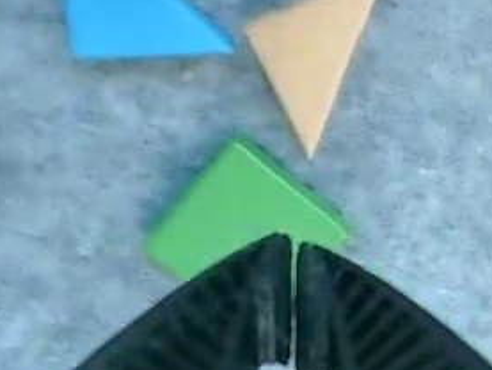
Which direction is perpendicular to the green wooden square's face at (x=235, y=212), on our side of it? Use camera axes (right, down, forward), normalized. (-0.07, 0.32, -0.94)
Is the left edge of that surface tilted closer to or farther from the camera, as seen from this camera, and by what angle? 5 degrees farther from the camera
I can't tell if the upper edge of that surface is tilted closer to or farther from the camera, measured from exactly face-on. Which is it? closer to the camera
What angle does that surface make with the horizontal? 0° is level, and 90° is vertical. 2 degrees
